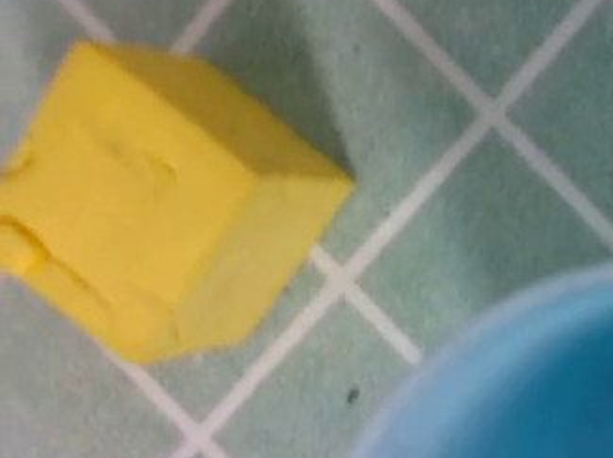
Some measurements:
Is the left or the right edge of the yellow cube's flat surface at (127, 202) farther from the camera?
Left.
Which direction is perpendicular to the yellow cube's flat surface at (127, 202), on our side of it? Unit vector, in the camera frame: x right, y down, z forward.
(-0.29, 0.03, -0.96)
